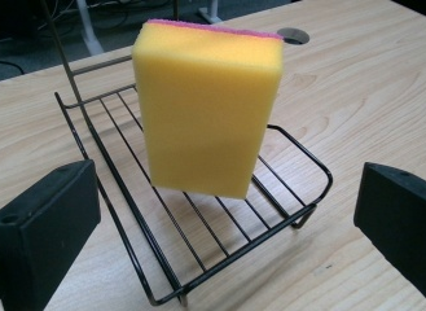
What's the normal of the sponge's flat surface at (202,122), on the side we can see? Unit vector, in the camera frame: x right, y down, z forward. x=-0.09, y=0.74, z=-0.66
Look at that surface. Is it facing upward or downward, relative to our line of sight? Downward.
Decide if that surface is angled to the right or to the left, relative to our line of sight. To the left.
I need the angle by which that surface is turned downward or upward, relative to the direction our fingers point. 30 degrees downward.
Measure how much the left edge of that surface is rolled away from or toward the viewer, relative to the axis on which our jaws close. 7 degrees away from the viewer.
